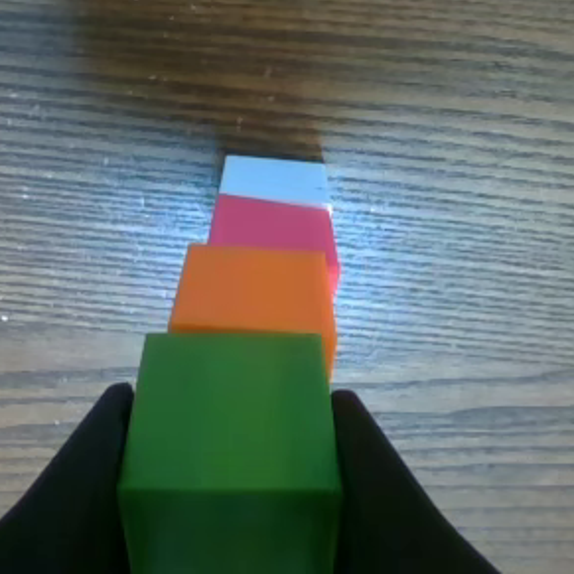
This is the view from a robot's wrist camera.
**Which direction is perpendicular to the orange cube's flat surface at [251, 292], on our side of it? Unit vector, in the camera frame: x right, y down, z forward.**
x=0.07, y=-0.80, z=-0.60

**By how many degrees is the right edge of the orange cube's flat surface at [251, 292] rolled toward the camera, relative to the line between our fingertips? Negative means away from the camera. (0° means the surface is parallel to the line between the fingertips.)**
-1

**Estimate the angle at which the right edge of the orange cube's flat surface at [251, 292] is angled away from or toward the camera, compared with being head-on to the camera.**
Away by 4 degrees

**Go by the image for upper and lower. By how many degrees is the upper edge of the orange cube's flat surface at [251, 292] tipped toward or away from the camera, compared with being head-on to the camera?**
Away by 53 degrees

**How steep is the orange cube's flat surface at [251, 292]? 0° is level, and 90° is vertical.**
84 degrees

